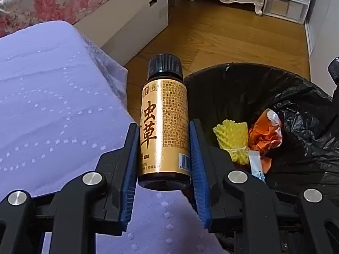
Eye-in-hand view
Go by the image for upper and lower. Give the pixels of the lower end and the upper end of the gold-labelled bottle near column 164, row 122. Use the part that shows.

column 167, row 190 and column 162, row 53

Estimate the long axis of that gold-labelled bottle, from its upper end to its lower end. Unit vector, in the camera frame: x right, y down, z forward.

(0.04, 0.88, -0.47)

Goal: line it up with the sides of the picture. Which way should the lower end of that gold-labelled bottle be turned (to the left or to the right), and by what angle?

Turn it to the left by 2 degrees.

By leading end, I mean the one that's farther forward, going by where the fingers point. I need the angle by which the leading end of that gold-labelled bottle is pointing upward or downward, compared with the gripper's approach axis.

Upward by 33 degrees.

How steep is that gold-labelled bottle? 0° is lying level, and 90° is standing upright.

7 degrees.

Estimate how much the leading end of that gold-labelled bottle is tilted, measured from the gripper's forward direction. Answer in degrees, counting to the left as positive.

2

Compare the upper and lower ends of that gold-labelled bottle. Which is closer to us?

The lower end.

